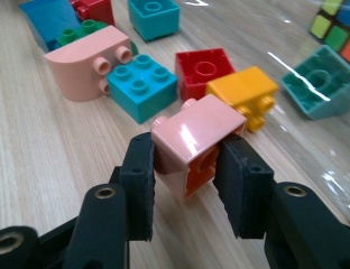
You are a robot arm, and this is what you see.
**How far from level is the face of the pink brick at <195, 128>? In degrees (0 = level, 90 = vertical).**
2°

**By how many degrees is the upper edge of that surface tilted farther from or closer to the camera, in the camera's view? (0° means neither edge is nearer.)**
farther by 38°

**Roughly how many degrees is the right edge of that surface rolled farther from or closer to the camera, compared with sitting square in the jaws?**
closer by 2°

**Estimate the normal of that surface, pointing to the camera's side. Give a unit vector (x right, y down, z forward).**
(0.00, -0.60, -0.80)

